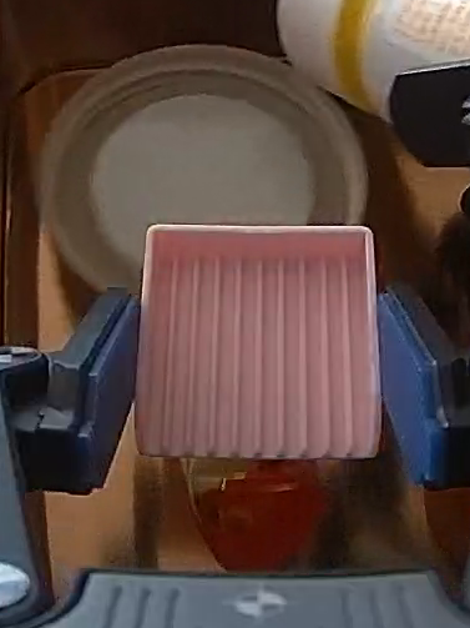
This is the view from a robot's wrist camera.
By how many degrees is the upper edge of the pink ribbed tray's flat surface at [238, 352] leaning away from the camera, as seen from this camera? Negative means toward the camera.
11
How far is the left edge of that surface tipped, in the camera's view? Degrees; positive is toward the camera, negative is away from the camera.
-4
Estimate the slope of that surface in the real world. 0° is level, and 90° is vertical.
12°
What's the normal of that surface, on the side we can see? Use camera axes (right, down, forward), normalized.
x=-0.06, y=-0.24, z=-0.97
